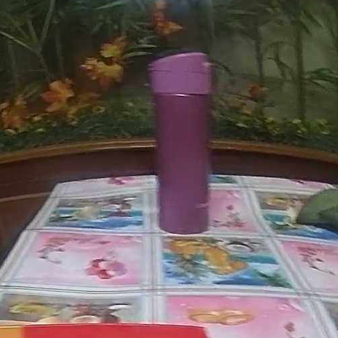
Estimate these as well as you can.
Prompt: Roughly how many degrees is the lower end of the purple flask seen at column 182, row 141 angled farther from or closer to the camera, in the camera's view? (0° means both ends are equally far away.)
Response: 10° farther

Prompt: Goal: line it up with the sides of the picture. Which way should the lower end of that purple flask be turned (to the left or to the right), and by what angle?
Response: 0°

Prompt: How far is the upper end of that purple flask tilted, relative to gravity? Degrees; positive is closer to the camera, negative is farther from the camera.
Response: 2

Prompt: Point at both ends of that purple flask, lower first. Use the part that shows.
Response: column 181, row 234 and column 181, row 51

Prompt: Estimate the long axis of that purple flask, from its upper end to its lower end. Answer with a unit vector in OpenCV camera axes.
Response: x=-0.02, y=0.97, z=0.23

